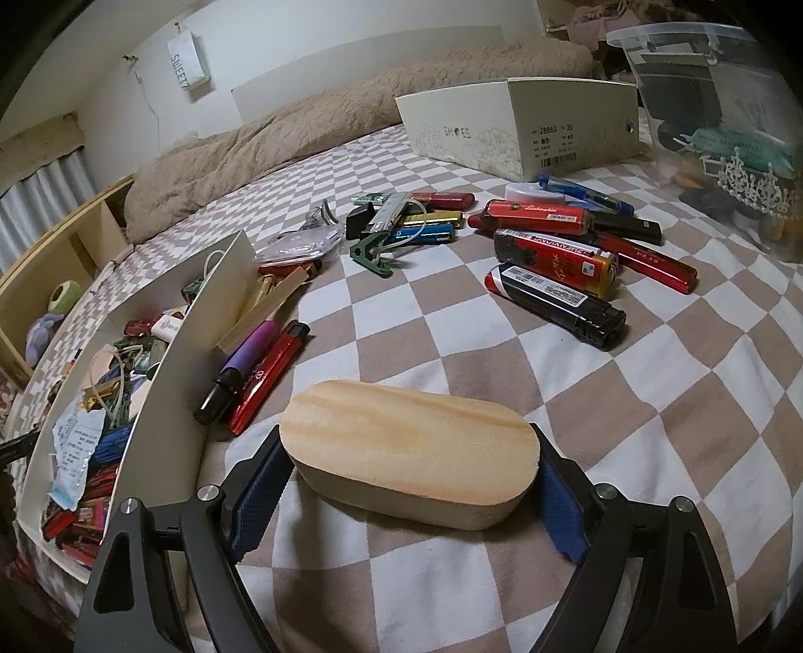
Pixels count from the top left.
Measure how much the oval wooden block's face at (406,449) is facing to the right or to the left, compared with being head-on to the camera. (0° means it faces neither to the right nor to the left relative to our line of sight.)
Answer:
To the left by 6°
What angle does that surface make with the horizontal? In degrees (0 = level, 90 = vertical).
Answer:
11°
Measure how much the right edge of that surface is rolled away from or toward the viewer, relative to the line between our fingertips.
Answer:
Toward the viewer by 6°
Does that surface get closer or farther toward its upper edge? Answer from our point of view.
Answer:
Farther
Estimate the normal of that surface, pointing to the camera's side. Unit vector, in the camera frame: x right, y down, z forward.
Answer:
x=-0.11, y=-0.75, z=-0.65
